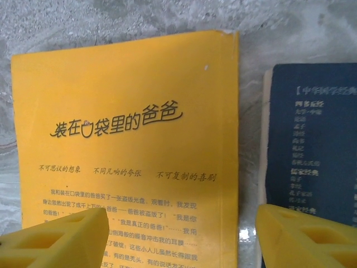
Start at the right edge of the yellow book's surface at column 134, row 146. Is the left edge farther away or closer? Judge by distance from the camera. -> farther away
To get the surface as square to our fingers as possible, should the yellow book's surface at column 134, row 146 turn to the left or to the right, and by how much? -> turn it right by 16°
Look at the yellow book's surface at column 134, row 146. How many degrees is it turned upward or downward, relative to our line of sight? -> down by 7°
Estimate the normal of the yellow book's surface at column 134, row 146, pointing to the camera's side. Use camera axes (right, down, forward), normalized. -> [-0.27, 0.06, -0.96]
